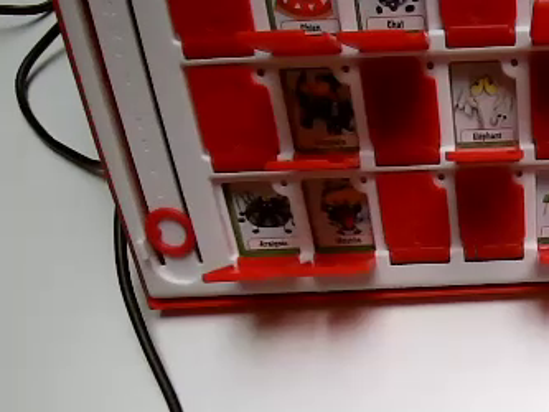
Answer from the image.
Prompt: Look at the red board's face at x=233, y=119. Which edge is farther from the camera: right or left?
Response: The left edge

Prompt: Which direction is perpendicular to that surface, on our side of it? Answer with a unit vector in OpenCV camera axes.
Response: [-0.33, 0.18, -0.93]

